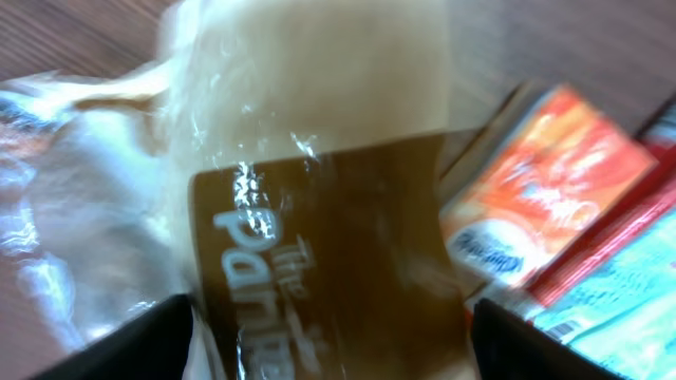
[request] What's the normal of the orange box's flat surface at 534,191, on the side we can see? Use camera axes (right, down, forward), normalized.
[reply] x=-0.06, y=0.27, z=-0.96
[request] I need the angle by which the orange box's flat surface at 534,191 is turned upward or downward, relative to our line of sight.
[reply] 18 degrees down.
